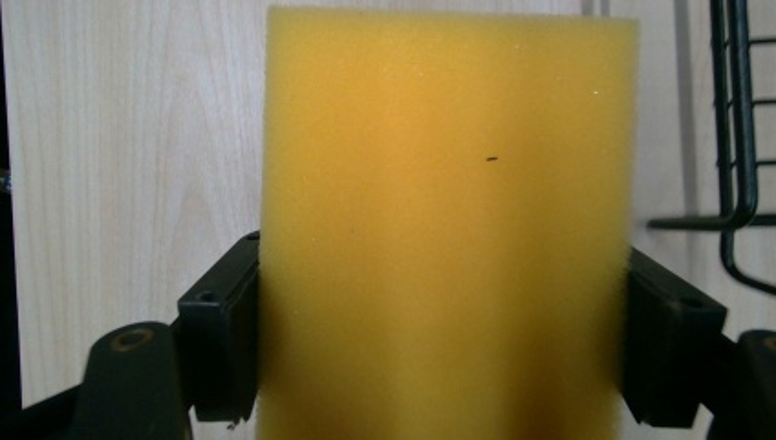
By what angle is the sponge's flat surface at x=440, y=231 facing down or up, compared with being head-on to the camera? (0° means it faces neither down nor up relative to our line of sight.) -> Down by 7°
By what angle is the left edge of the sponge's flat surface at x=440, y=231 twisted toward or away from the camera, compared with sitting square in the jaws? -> Toward by 1°
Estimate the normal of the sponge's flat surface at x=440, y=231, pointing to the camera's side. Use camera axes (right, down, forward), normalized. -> [0.03, 0.09, -1.00]
